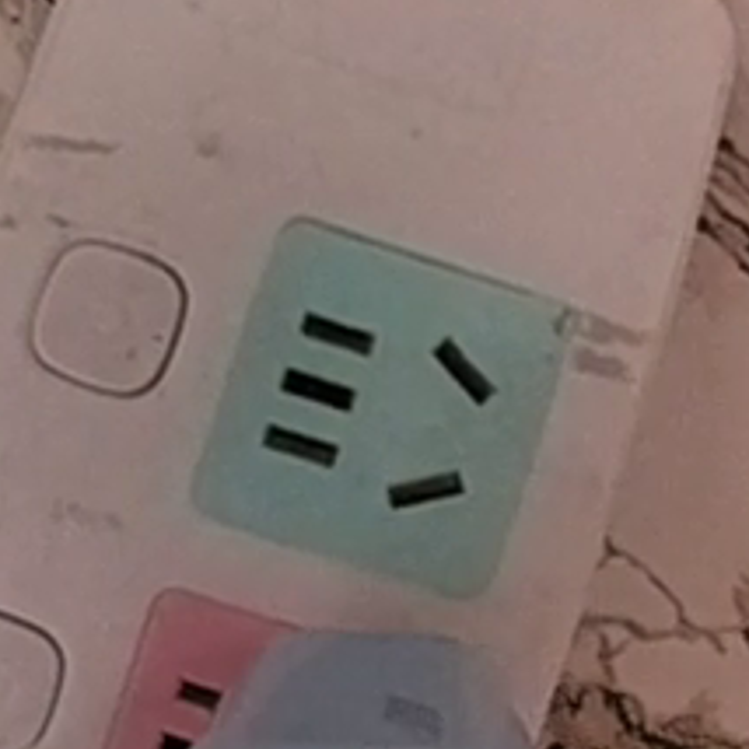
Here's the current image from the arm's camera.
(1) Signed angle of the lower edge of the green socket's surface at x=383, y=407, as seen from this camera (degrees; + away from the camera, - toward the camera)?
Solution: 0
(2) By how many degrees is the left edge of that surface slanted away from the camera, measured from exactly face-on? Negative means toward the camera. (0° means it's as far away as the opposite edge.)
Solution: -6
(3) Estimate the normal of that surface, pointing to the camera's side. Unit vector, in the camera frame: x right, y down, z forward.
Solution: [0.10, -0.03, -0.99]
